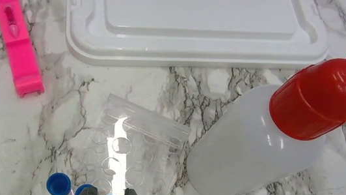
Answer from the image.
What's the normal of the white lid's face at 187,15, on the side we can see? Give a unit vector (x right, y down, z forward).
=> [0.26, -0.50, -0.83]
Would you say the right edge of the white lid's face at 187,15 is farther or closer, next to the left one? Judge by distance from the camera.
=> Farther
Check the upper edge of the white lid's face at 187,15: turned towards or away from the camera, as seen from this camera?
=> Away from the camera
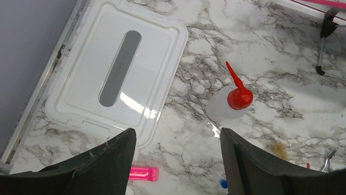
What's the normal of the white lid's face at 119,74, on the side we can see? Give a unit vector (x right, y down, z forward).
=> [0.05, -0.19, -0.98]
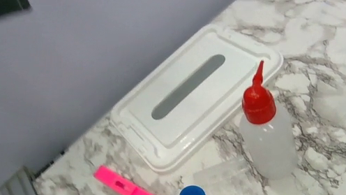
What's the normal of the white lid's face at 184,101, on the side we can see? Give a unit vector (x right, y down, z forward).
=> [-0.43, -0.64, -0.64]
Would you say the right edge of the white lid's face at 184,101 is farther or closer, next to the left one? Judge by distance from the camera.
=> Closer
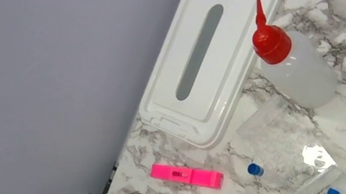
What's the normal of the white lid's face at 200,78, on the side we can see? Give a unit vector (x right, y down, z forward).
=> [-0.68, -0.33, -0.65]
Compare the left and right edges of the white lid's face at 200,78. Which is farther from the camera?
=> The left edge
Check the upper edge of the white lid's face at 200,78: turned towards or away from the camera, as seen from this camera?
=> Away from the camera
